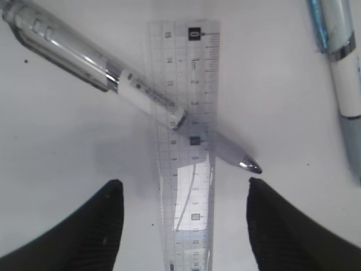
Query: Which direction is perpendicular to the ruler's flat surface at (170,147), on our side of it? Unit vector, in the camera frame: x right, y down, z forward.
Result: (0.10, 0.40, -0.91)
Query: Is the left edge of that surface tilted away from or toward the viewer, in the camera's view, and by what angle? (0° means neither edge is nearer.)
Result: toward the viewer by 4°
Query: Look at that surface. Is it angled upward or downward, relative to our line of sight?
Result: downward
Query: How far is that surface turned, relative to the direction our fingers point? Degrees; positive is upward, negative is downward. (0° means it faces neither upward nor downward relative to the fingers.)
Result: -1
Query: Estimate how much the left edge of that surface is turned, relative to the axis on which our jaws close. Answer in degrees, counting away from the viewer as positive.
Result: -6
